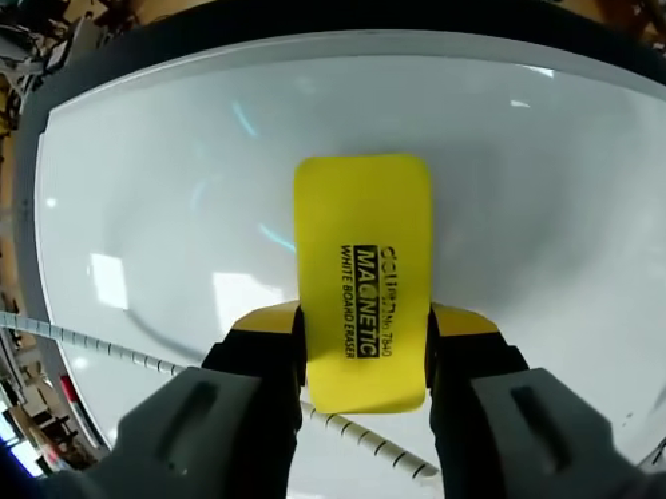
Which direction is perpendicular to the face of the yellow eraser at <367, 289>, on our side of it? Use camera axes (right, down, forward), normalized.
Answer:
(-0.12, 0.16, -0.98)
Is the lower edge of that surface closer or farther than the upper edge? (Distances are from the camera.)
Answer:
farther
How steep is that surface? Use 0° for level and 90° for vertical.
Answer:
1 deg
